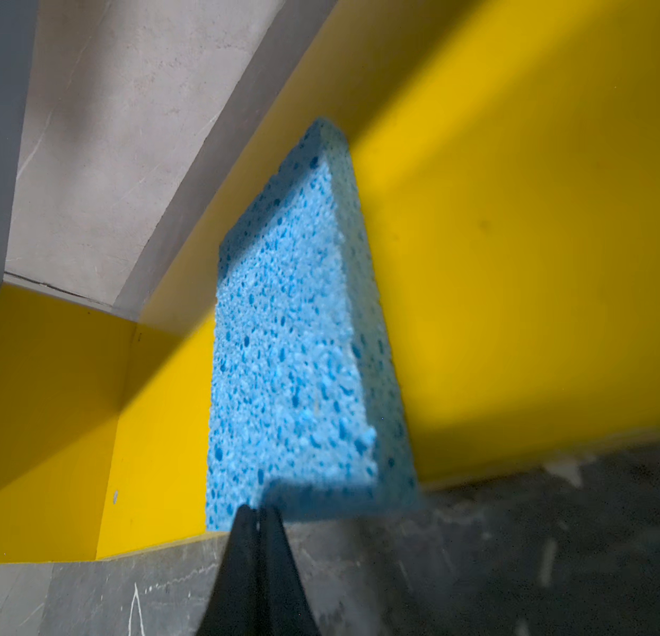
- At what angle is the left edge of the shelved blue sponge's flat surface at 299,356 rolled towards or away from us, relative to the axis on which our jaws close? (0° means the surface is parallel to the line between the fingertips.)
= Away from us by 55°.
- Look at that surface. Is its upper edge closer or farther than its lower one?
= Farther.
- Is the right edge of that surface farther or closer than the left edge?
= Closer.
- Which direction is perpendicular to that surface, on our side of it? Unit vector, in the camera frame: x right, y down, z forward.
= (-0.70, -0.28, -0.66)
